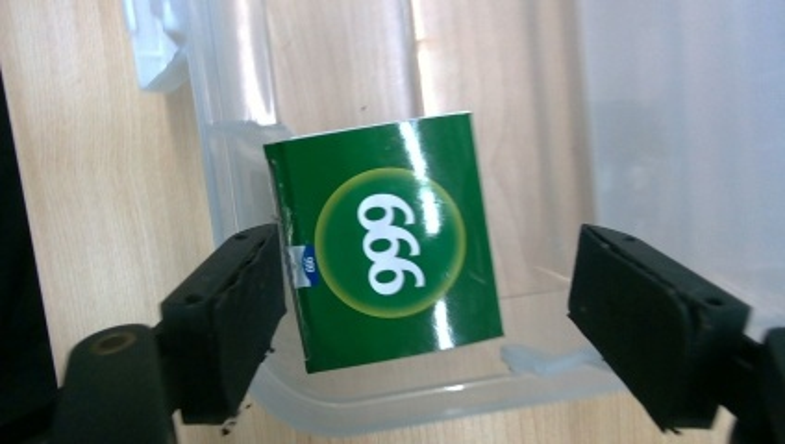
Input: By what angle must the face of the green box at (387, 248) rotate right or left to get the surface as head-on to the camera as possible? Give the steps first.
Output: Normal (right, down, forward): (0.07, 0.06, -1.00)
Result: Turn it left by 3 degrees.
